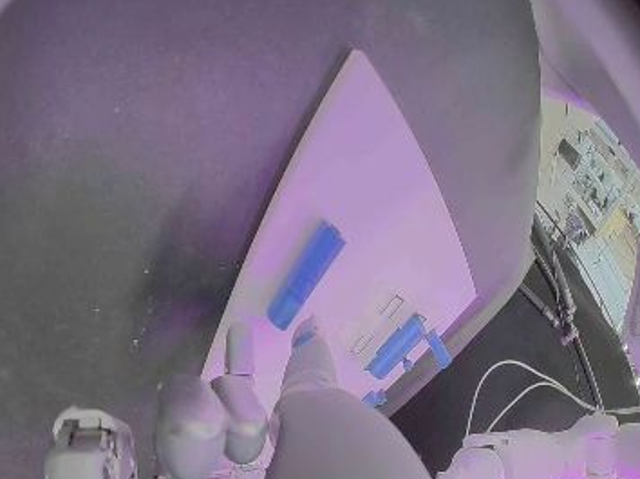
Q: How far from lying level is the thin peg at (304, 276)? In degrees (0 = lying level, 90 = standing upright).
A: 4°
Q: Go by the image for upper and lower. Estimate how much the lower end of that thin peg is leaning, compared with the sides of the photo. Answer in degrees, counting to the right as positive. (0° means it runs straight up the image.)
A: -32
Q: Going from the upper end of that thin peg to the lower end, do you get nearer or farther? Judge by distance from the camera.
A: farther
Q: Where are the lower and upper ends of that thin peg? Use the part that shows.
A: (274, 324) and (335, 228)
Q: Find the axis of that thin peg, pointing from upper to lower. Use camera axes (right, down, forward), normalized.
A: x=-0.62, y=0.78, z=0.09
